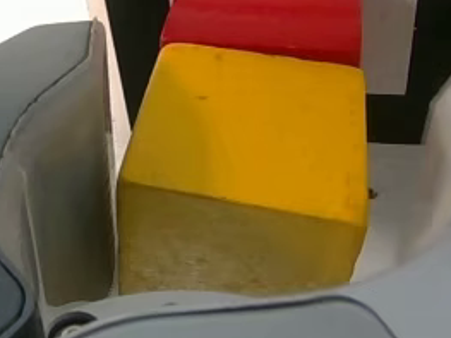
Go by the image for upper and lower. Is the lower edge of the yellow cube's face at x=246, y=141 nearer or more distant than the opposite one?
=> nearer
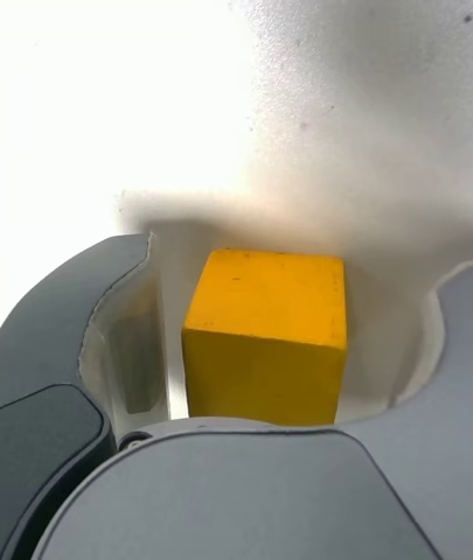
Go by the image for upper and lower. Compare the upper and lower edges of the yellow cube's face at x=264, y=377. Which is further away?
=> the lower edge
